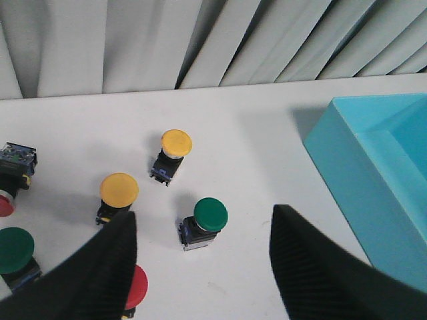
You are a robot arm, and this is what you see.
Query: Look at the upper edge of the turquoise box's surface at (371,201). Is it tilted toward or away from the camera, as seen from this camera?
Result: Toward
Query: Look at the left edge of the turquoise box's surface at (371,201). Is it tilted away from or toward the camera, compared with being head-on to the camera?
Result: Away
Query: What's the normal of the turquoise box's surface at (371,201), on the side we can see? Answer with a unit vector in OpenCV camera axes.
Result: (-0.93, 0.17, -0.34)
